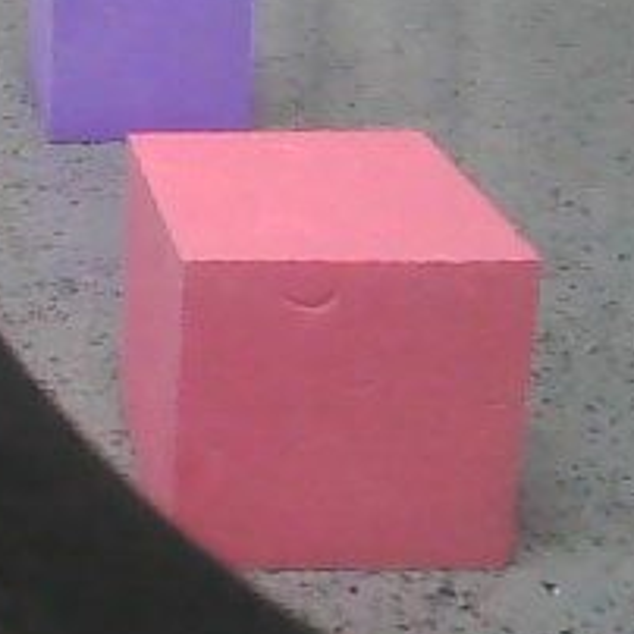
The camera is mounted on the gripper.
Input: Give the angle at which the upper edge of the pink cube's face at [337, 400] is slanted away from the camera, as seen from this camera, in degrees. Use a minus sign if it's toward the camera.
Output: -31
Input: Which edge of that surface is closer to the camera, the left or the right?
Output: Left.
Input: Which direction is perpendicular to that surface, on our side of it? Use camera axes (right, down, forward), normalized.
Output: [0.21, 0.46, -0.86]
